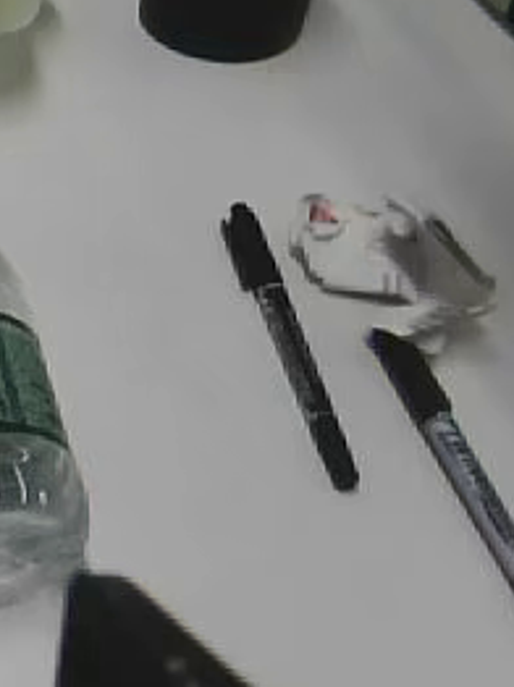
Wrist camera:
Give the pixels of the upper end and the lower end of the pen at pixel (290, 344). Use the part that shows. (232, 205) and (350, 488)
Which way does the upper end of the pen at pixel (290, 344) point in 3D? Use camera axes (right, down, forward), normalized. [-0.27, -0.74, 0.62]
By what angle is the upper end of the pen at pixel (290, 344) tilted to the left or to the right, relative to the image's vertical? 23° left
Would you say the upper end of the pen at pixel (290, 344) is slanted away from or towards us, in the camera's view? Away
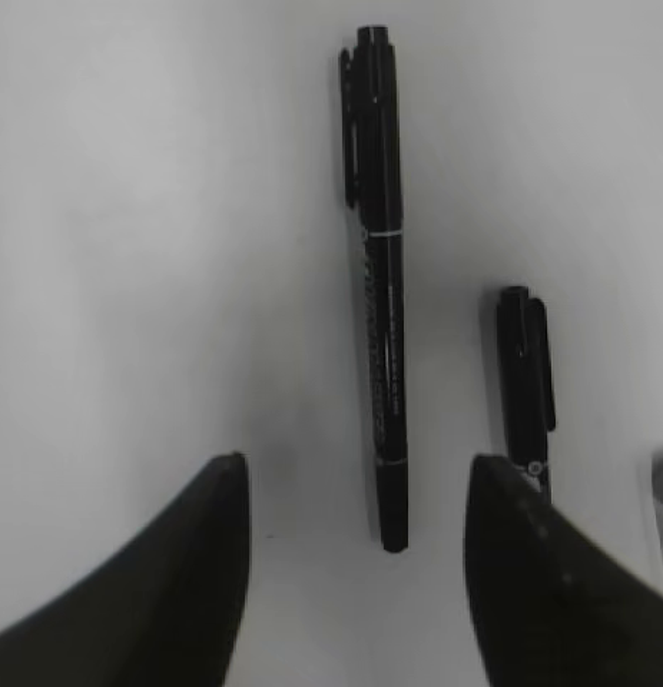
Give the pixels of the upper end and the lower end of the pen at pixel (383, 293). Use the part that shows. (367, 27) and (398, 551)
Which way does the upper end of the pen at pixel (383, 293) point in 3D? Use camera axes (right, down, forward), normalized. [-0.07, -0.96, -0.25]
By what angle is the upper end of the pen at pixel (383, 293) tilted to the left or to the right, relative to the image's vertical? 3° left
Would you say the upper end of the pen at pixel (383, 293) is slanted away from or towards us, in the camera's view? Towards
